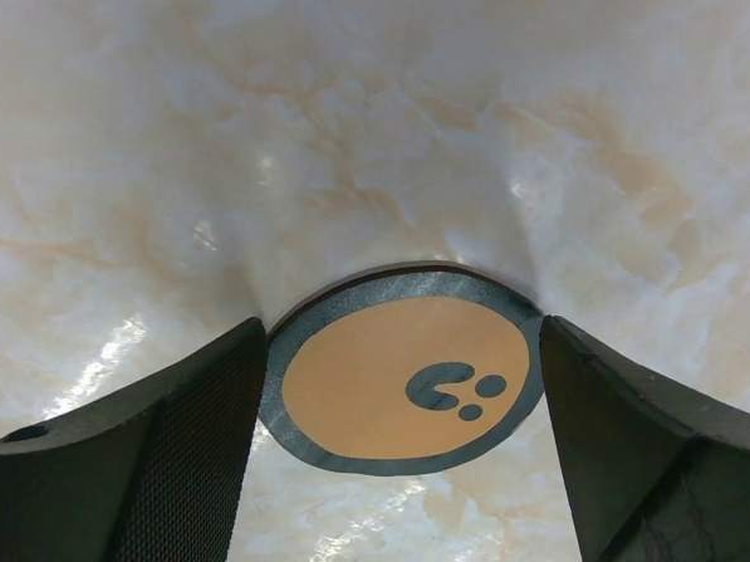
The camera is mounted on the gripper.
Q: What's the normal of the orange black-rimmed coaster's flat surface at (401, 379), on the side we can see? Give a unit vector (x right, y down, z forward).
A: (0.05, 0.54, -0.84)
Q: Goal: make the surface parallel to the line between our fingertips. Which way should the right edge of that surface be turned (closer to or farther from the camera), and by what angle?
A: turn it closer to the camera by 6 degrees
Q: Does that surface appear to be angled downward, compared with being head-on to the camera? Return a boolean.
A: true
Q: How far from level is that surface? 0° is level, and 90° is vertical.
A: 0 degrees
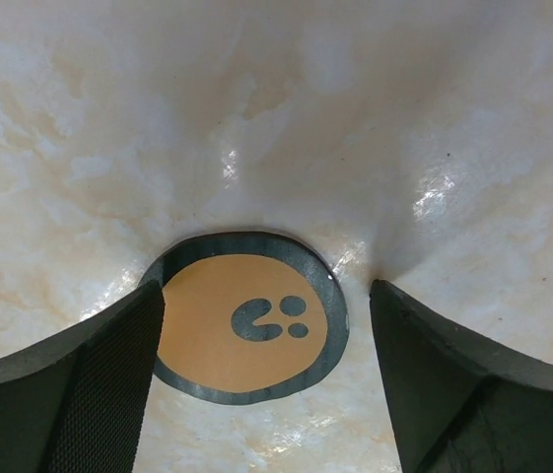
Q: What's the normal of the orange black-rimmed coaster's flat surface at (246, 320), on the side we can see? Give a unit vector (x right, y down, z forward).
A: (-0.06, 0.52, -0.85)
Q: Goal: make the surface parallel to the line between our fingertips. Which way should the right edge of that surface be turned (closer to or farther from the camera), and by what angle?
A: turn it farther from the camera by 4 degrees
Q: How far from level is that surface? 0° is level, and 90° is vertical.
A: 1 degree
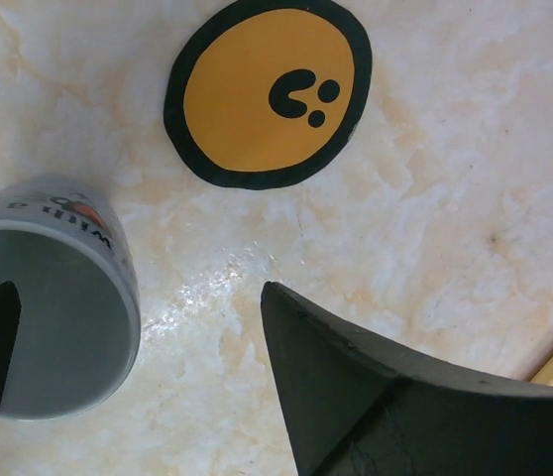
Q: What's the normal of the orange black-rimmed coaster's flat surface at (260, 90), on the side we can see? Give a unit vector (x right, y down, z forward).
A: (0.32, 0.33, -0.89)
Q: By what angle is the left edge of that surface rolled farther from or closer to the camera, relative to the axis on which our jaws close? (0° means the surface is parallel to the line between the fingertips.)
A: closer to the camera by 2 degrees
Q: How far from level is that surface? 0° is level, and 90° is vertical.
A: 0 degrees
